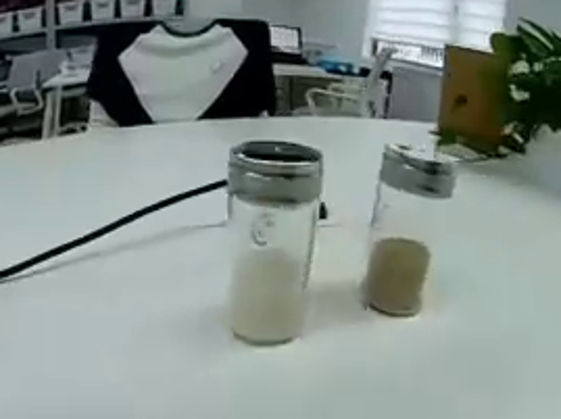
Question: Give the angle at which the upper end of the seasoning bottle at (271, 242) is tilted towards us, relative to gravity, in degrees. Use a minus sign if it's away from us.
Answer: 1

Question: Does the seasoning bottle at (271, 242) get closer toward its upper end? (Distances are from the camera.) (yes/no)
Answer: yes

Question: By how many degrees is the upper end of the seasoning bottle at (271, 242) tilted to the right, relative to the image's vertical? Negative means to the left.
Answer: 1

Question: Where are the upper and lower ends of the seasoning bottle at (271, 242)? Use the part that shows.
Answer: (273, 142) and (268, 343)

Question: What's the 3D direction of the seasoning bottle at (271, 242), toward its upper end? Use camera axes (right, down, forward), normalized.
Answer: x=0.03, y=-0.92, z=-0.38

